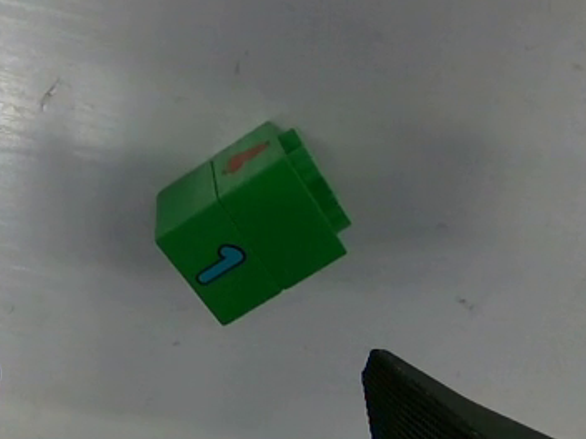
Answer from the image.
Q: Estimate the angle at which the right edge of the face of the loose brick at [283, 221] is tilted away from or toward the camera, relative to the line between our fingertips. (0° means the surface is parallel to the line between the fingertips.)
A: 2 deg away.
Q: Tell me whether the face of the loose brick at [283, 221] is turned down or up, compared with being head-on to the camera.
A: Down.
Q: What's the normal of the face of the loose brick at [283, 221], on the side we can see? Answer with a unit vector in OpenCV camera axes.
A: x=0.15, y=0.38, z=-0.91
